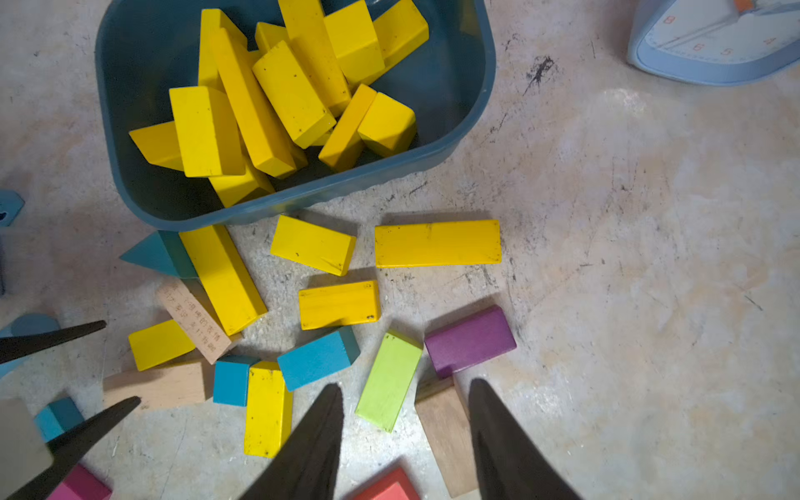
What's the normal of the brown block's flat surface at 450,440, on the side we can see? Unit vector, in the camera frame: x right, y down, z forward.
(-0.11, -0.02, -0.99)
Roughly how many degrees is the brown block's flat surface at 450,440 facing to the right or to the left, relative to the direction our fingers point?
6 degrees left
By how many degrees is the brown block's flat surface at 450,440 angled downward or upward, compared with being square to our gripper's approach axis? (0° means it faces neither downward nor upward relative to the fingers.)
29 degrees up
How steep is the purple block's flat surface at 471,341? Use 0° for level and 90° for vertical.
1 degree
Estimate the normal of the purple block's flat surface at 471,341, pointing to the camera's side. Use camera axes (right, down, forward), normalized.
(-0.13, -0.06, -0.99)
